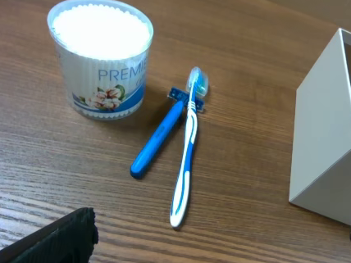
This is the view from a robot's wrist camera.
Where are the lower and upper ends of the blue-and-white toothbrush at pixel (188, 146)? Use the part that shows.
(177, 228) and (198, 67)
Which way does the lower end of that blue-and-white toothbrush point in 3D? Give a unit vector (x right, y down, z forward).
x=-0.14, y=0.81, z=-0.57
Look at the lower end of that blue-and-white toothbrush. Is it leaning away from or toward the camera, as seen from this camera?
toward
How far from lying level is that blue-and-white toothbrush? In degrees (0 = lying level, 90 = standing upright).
4°
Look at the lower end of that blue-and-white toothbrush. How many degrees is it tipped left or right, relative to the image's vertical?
left by 7°
